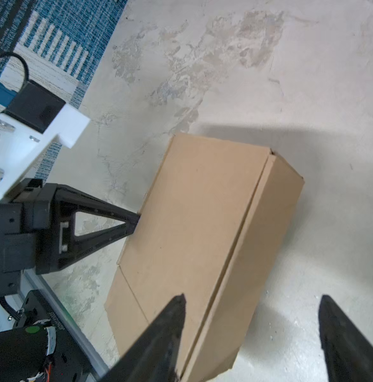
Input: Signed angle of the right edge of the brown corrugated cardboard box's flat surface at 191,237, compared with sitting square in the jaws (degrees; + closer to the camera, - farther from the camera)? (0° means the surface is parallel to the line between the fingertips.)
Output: 37
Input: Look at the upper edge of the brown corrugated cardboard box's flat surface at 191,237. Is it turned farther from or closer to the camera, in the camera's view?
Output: Farther from the camera
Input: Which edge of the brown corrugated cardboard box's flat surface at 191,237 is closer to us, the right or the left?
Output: The right edge
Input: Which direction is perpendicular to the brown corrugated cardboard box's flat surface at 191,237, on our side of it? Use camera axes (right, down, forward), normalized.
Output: (-0.78, -0.29, -0.55)
